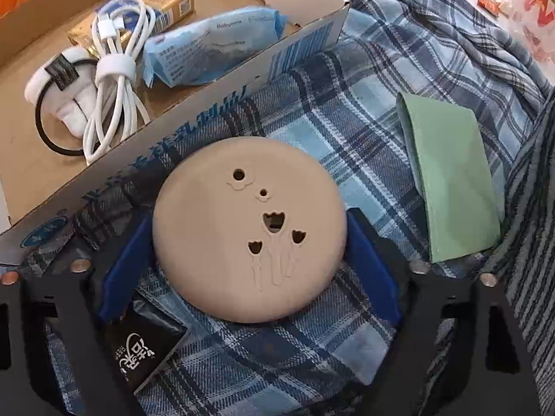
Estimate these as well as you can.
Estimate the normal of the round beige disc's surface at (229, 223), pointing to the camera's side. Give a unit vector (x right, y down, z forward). [0.09, -0.27, -0.96]
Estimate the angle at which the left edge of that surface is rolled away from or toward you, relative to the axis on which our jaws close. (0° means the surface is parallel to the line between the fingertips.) 1° away
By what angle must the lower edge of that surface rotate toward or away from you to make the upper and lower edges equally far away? turn it 12° away from me
